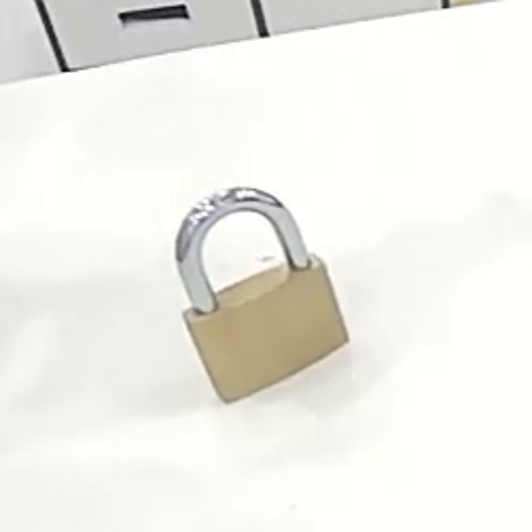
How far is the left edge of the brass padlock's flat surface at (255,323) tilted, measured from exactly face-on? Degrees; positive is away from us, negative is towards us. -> -19
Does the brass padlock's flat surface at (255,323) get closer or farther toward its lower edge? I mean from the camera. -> Farther.
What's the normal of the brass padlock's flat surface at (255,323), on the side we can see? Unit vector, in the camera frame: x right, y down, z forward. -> [0.32, 0.27, -0.91]
